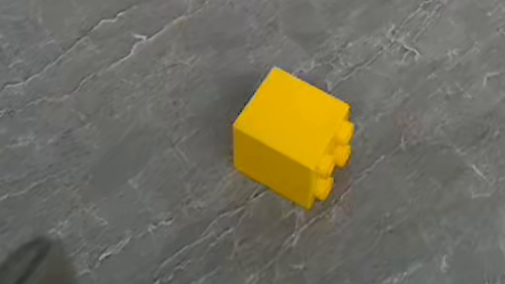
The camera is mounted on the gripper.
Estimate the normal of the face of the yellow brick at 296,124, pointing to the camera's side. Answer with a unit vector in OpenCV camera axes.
[-0.02, -0.50, -0.86]

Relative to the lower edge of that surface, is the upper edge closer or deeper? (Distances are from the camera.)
Deeper

